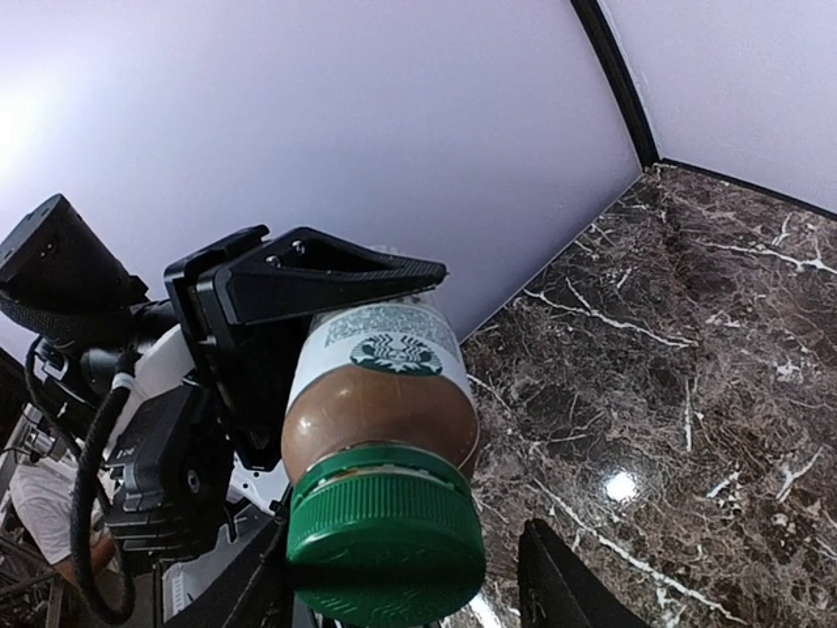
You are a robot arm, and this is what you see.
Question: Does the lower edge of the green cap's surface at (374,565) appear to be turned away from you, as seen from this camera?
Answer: yes

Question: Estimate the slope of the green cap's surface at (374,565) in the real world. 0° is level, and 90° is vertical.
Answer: 69 degrees

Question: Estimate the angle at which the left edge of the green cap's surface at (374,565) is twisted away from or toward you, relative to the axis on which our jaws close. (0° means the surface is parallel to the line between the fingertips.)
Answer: 1 degree toward

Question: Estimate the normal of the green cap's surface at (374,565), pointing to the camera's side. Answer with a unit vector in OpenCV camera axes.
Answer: [0.04, 0.27, -0.96]

